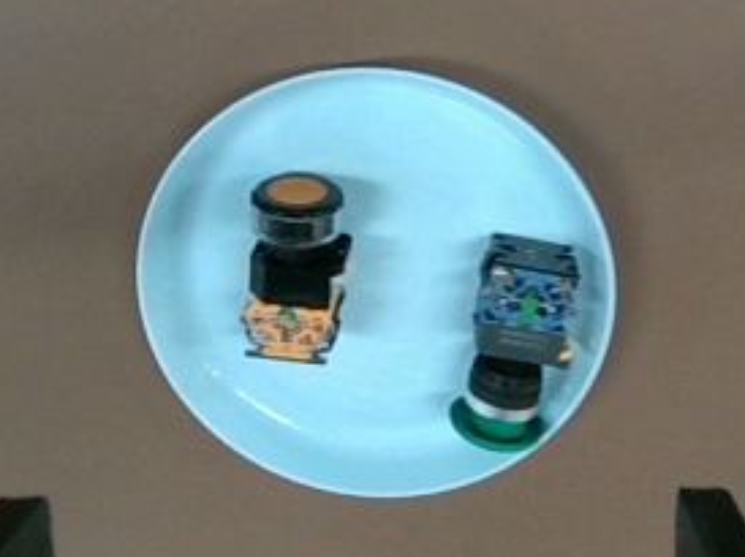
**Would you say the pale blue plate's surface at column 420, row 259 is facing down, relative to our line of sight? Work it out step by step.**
Normal (right, down, forward): [-0.11, 0.45, -0.89]
Result: yes

